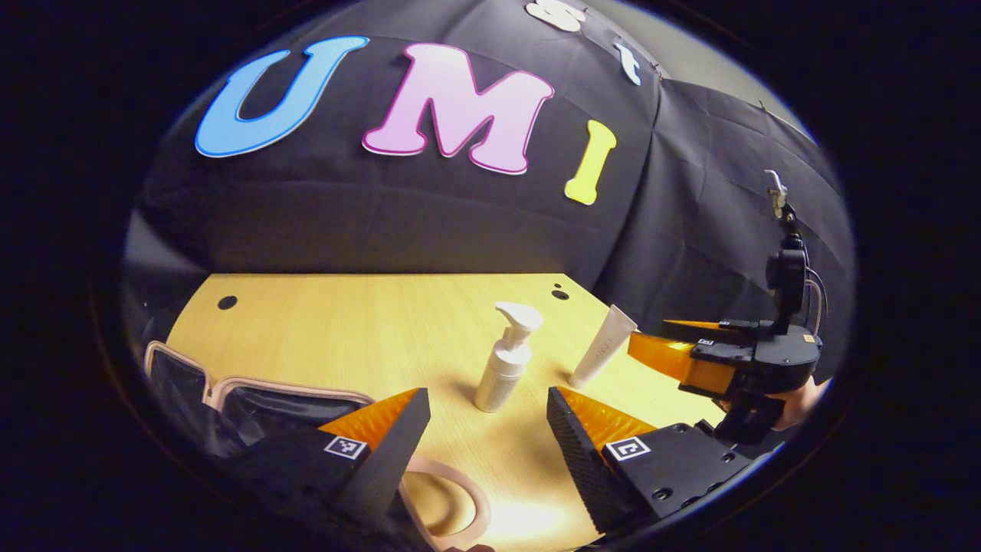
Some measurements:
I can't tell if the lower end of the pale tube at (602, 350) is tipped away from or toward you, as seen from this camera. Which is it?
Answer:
away
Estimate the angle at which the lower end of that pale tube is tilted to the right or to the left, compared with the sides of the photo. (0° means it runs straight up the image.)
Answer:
left by 36°
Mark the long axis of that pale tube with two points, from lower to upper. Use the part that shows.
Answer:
(574, 387) and (627, 311)
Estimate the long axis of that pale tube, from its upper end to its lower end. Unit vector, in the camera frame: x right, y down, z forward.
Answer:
(-0.20, 0.87, 0.44)
